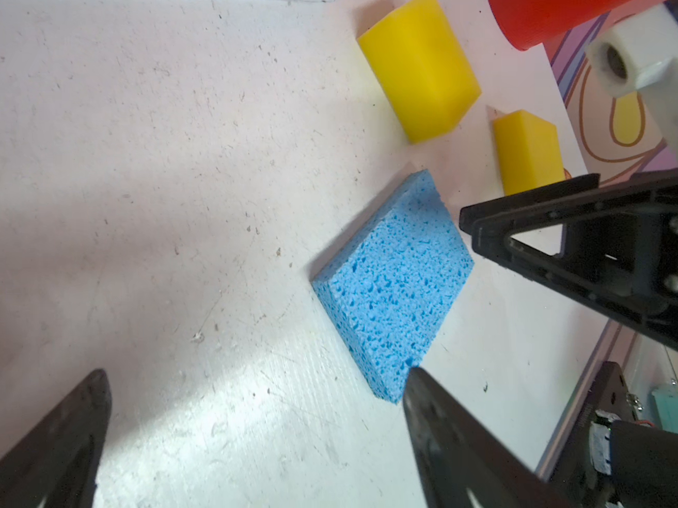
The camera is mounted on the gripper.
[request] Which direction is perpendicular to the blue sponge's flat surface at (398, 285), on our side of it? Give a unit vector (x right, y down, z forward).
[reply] [0.69, -0.08, -0.72]
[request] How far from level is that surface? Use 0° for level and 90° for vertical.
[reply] 1 deg
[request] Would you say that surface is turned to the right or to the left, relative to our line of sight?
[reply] right
